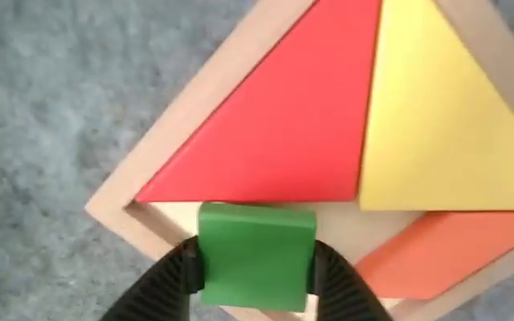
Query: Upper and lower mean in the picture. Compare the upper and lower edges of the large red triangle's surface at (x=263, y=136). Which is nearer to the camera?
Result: upper
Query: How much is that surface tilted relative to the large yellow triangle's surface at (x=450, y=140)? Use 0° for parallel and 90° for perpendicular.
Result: 2 deg
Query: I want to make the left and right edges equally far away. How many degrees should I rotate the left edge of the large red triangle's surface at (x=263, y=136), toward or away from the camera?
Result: turn it 1 deg toward the camera
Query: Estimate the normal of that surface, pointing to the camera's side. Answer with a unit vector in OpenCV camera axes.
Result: (-0.03, 0.38, -0.92)
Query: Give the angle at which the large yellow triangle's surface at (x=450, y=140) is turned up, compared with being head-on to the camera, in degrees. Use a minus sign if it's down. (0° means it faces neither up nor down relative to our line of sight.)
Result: -21
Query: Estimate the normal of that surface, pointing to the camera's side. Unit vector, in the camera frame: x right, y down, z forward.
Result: (-0.07, 0.37, -0.93)
